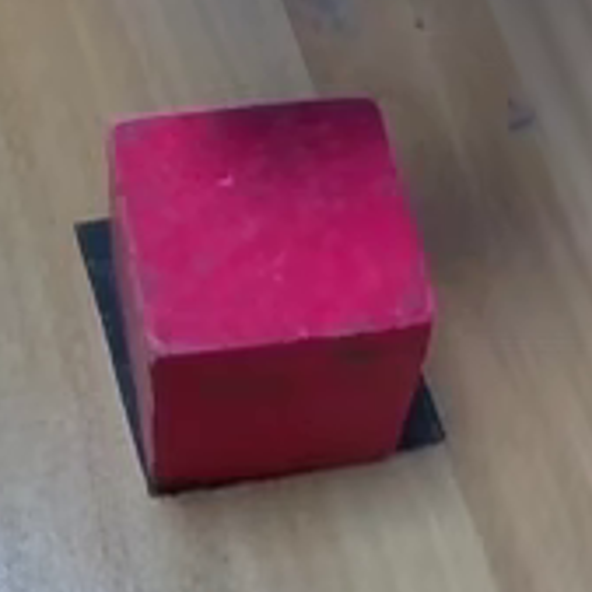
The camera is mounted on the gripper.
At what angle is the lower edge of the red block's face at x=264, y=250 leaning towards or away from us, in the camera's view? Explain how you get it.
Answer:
Normal (right, down, forward): x=0.09, y=-0.56, z=-0.82
Result: 36° towards
